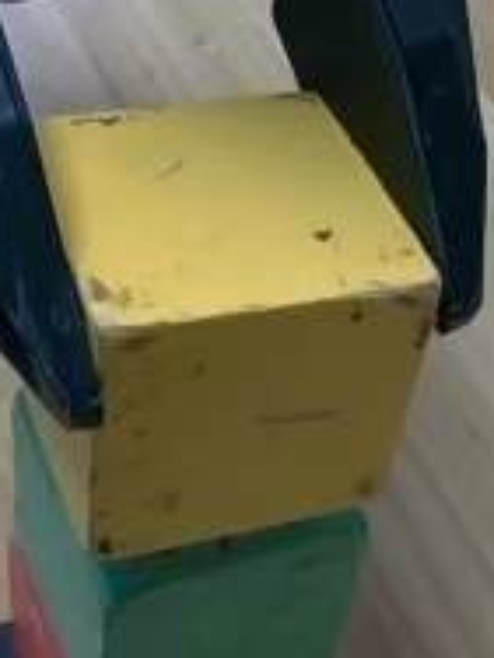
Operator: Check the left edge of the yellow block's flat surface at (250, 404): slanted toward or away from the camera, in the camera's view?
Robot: Toward
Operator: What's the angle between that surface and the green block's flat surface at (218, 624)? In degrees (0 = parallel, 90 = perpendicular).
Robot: 5 degrees
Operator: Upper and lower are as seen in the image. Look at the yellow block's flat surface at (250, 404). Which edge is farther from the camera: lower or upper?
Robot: Lower
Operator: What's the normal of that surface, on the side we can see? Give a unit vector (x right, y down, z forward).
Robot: [0.34, 0.58, -0.74]
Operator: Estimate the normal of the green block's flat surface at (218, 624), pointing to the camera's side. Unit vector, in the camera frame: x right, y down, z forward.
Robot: [0.37, 0.63, -0.68]
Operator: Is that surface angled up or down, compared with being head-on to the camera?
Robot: Down
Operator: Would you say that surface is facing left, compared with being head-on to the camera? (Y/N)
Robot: N
